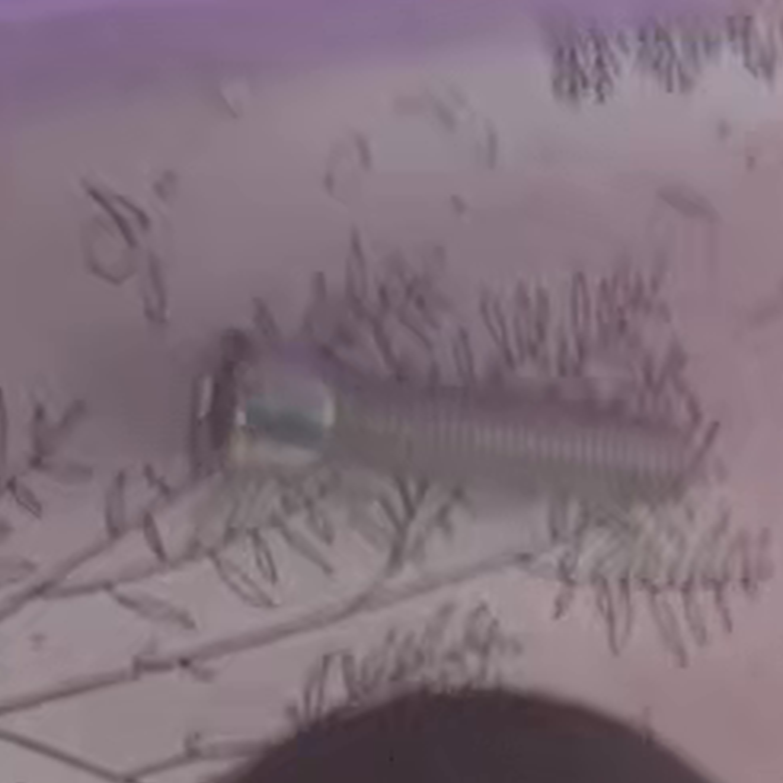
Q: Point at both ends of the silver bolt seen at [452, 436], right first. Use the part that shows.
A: [702, 473] and [200, 398]
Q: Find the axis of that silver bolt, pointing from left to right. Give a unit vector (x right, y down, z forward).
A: [0.89, 0.13, 0.43]
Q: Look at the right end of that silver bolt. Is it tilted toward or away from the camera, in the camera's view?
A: away
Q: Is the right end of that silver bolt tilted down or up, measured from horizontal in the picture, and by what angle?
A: 9 degrees down
